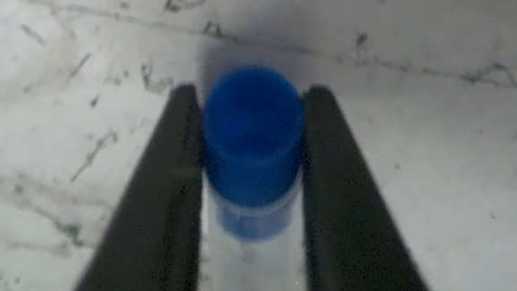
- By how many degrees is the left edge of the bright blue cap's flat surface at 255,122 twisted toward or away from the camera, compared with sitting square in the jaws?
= 1 deg toward
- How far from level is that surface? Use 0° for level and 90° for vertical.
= 69 deg
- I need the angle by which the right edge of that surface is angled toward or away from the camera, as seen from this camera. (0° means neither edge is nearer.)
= 2 deg away
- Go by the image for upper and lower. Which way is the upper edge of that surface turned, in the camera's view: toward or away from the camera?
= away
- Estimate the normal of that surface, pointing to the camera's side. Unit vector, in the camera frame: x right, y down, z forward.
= x=0.03, y=-0.28, z=-0.96
